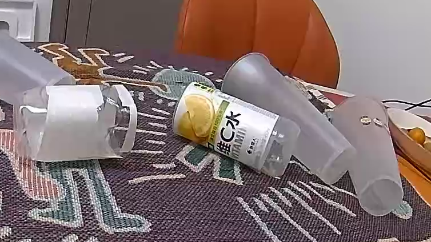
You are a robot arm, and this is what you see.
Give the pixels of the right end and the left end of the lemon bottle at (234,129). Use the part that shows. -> (289,160) and (178,100)
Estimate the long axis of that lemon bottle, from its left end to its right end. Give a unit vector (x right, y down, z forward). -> (0.88, 0.45, -0.16)
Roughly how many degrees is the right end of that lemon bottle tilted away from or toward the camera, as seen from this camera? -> 7° toward the camera.
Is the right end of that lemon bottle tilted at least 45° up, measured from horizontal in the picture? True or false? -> False.
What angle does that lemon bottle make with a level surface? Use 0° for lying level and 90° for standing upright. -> 4°.
